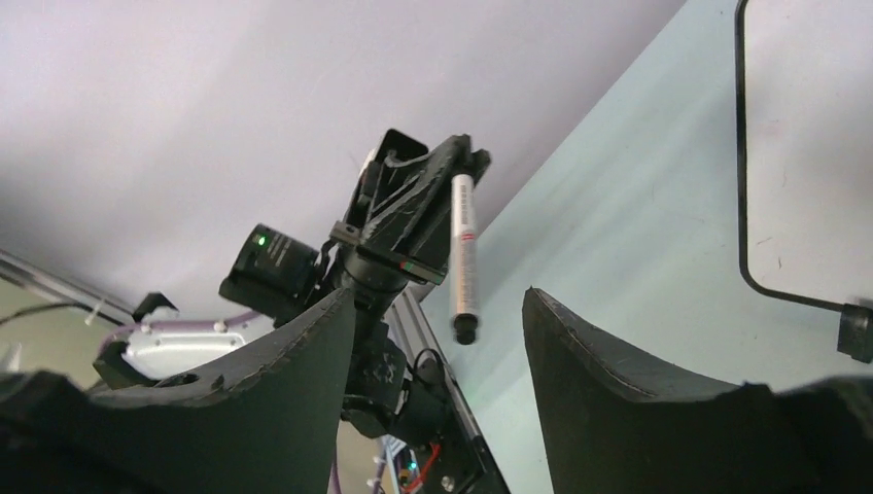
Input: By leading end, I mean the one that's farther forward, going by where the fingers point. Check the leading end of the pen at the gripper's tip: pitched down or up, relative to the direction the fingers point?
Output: down
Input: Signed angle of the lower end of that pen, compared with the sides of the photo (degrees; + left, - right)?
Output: -2
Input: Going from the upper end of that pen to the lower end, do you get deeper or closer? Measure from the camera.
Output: closer
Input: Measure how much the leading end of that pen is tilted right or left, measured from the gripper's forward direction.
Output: 1° right
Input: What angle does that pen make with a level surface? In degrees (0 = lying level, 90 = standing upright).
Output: 3°
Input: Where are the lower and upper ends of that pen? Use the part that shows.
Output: (x=466, y=345) and (x=461, y=174)
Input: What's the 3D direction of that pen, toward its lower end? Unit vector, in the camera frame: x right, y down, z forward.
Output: [-0.02, 0.67, -0.75]
